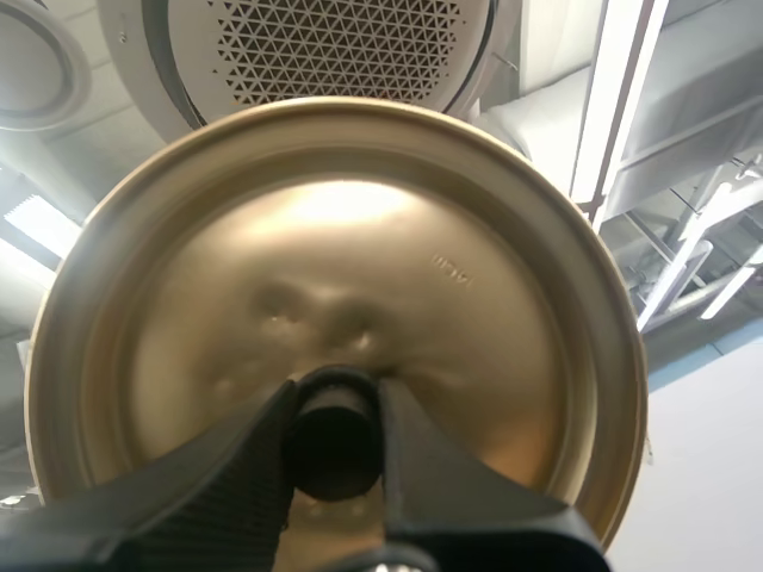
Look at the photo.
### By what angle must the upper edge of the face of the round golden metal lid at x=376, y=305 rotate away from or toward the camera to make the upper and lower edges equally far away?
Turn it 5° away from the camera.

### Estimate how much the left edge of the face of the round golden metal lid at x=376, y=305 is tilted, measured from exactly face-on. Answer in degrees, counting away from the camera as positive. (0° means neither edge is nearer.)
1

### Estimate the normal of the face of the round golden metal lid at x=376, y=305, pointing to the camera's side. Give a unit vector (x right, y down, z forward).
[0.00, 0.04, -1.00]

